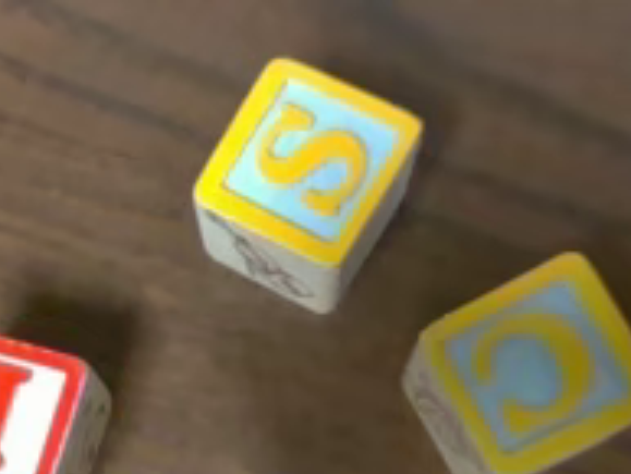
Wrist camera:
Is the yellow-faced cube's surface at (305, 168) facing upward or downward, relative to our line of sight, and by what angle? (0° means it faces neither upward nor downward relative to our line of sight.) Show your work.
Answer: Normal (right, down, forward): x=0.02, y=-0.35, z=-0.94
Result: Upward by 24°
